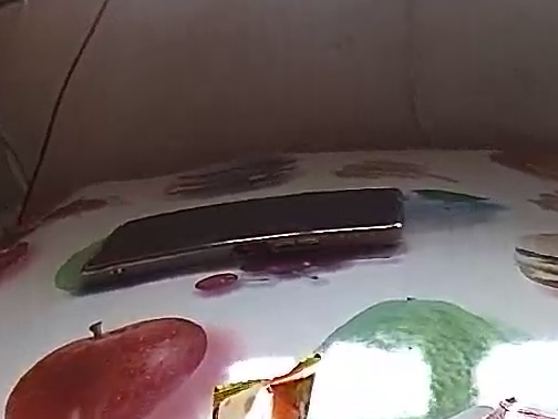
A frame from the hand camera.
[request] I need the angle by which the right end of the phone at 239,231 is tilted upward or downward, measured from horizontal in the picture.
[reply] 9 deg upward
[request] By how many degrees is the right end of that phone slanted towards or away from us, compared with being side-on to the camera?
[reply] 10 deg towards us
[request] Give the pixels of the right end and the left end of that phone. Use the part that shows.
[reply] 402,214 and 78,265
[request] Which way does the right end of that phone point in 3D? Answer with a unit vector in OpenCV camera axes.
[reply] (0.99, -0.10, -0.11)
